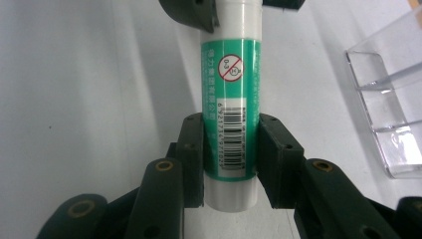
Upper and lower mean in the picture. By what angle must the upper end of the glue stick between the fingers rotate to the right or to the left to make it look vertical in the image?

Turn it 1 degree left

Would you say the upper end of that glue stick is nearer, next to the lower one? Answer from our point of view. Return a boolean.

True

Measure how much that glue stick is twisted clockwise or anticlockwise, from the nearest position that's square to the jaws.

0 degrees

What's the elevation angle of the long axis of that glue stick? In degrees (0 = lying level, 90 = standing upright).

25 degrees

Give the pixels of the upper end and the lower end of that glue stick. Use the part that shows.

(234, 0) and (229, 211)

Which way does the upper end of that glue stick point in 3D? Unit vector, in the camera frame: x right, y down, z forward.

(0.00, -0.99, -0.17)

